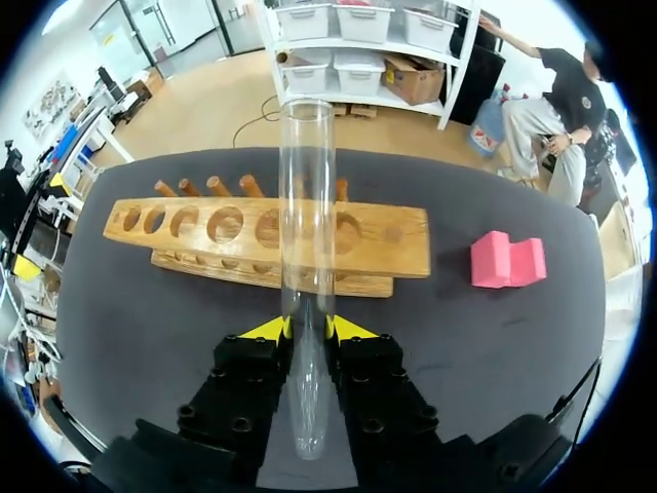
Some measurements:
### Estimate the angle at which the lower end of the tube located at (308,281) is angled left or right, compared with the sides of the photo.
right by 1°

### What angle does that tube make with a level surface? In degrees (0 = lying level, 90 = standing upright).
19°

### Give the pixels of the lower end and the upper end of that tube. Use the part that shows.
(311,459) and (308,99)

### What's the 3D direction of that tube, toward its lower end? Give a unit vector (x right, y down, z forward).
x=0.01, y=1.00, z=-0.01

